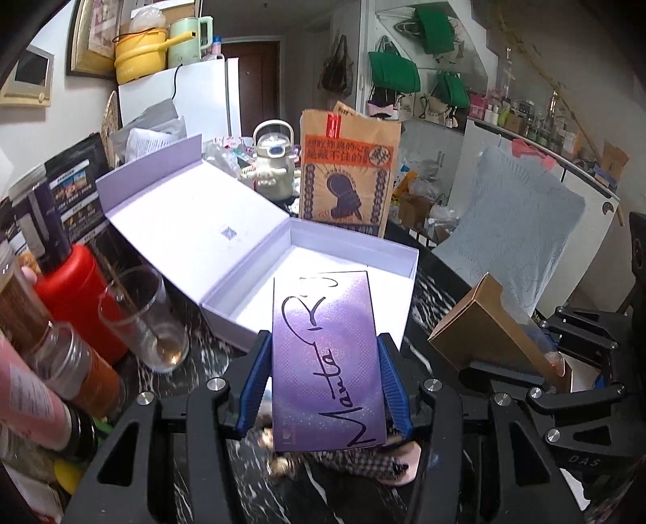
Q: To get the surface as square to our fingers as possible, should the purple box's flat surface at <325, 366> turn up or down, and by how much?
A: Turn it 44° down.
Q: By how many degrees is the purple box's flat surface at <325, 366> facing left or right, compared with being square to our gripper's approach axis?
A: 0°.
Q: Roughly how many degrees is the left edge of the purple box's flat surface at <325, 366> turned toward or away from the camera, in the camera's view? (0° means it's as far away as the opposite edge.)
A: 1° toward the camera.
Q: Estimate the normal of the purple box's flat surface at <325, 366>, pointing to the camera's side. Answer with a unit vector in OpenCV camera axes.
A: [0.01, -0.52, -0.86]
